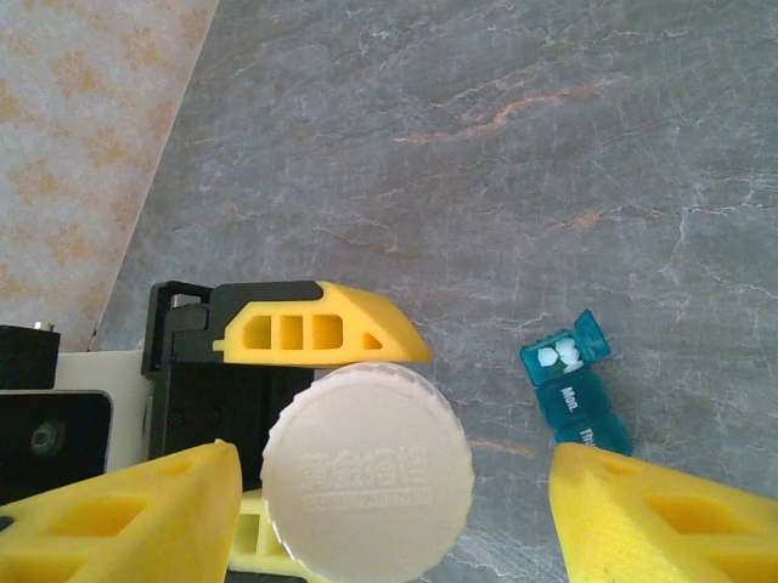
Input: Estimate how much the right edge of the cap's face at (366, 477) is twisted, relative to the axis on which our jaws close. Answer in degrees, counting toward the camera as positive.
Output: 5
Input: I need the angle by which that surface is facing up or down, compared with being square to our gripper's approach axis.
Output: 30 deg up
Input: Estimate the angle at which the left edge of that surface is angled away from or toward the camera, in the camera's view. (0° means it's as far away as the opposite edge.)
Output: 9 deg away from the camera
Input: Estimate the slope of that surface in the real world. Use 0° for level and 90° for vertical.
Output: 26 deg
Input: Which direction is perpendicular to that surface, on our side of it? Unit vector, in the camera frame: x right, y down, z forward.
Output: [-0.10, -0.06, -0.99]
